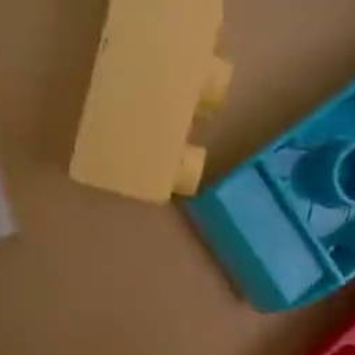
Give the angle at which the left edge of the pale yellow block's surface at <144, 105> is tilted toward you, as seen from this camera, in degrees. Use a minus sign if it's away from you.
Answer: 2
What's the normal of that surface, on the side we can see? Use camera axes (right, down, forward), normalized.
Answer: (0.09, -0.03, -1.00)
